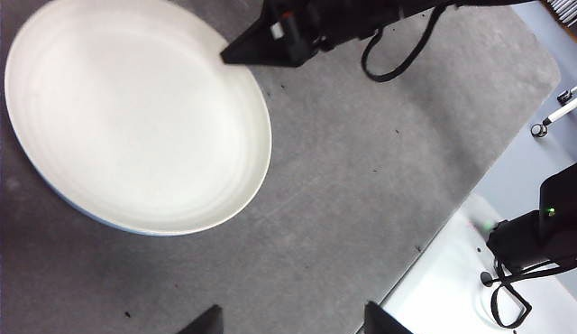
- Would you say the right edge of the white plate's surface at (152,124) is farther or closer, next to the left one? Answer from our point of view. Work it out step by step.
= Normal (right, down, forward): x=0.50, y=-0.32, z=-0.81
Result: Farther
